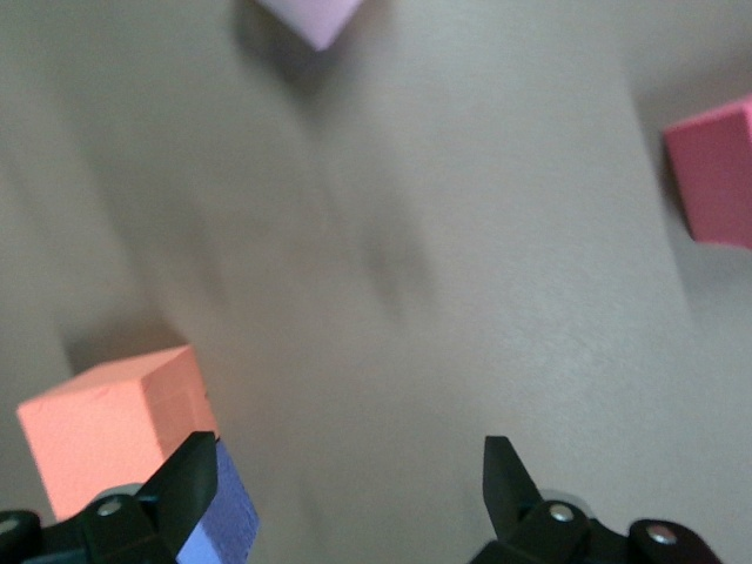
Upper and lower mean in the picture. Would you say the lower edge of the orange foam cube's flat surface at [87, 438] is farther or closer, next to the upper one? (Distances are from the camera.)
Farther.
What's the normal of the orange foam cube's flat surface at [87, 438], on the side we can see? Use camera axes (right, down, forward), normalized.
x=-0.05, y=0.10, z=-0.99
